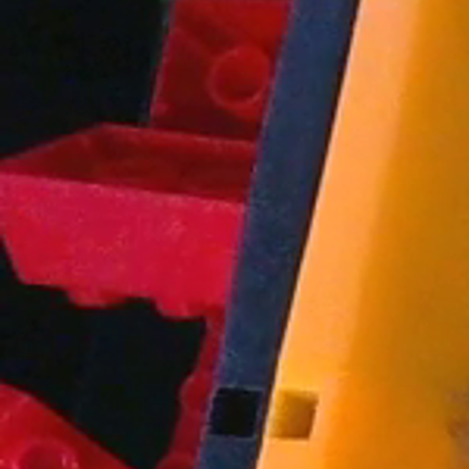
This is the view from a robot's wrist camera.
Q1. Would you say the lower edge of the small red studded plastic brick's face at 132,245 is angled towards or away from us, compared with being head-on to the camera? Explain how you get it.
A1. Normal (right, down, forward): (-0.58, 0.35, -0.74)
Result: Away from us

